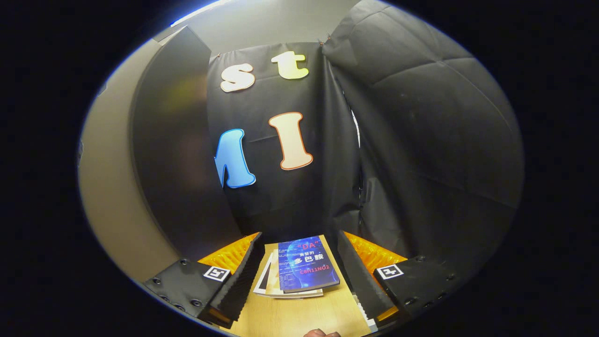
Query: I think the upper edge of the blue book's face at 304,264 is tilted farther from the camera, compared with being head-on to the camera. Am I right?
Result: yes
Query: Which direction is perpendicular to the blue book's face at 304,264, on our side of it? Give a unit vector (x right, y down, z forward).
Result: (-0.23, -0.96, -0.16)
